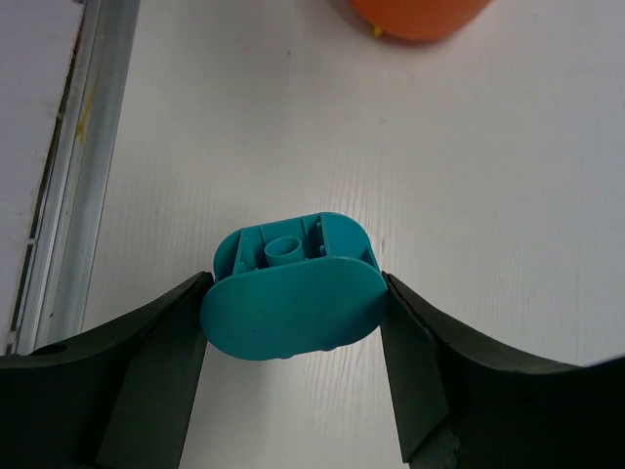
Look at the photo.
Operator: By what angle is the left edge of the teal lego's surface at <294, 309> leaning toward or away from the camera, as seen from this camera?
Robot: Toward by 3°.
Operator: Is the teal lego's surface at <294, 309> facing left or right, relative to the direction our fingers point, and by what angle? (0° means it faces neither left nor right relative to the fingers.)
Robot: Right by 5°.
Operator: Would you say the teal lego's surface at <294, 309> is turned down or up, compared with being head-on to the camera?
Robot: Down.
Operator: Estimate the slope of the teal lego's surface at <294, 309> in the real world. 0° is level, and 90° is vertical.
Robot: 40°.
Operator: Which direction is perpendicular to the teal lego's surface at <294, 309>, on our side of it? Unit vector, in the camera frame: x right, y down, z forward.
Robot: (0.08, 0.51, -0.86)
